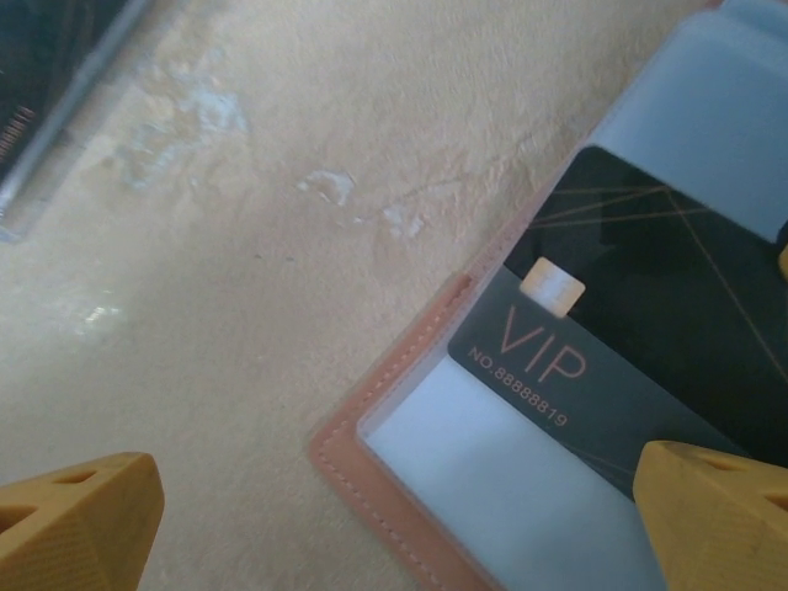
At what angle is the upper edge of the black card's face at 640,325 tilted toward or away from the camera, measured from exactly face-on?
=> away by 8°
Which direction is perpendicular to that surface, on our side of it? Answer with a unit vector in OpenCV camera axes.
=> (-0.20, -0.19, -0.96)
